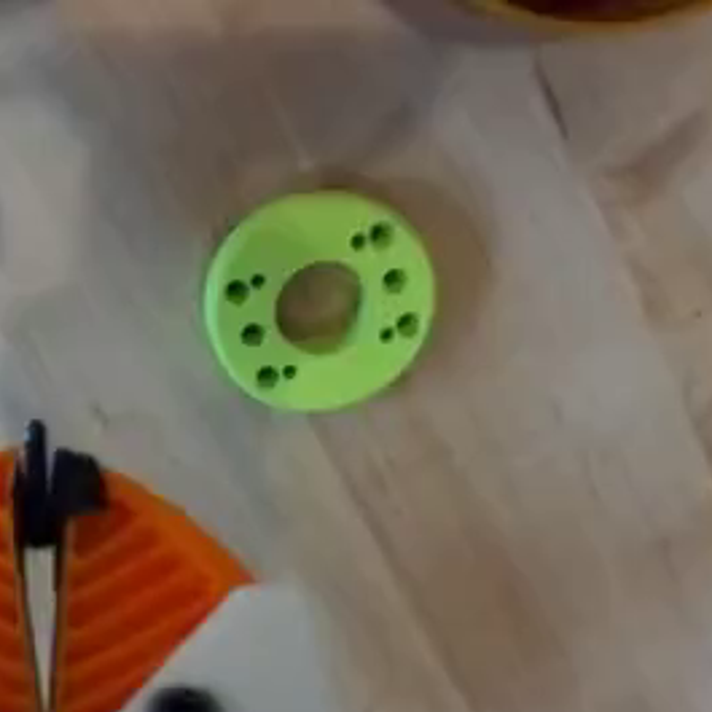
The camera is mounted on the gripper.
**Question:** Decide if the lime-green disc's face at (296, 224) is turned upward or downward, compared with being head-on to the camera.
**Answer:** down

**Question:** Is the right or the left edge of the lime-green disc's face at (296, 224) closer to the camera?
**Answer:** left

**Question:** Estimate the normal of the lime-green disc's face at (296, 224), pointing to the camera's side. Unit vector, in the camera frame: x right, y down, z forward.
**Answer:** [0.30, 0.26, -0.92]

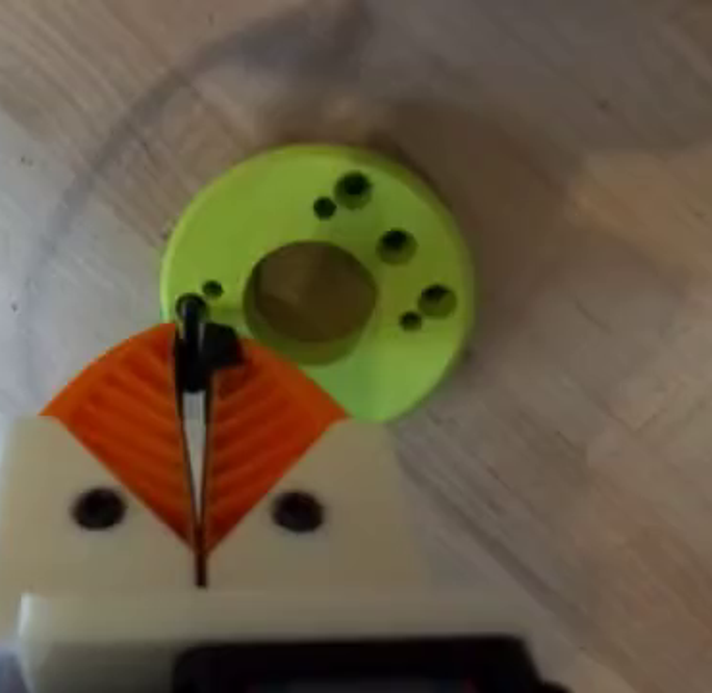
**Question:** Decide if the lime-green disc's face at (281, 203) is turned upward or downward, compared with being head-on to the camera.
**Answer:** down

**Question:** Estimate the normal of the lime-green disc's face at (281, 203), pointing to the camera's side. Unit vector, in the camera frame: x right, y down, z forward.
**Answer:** [0.03, 0.36, -0.93]

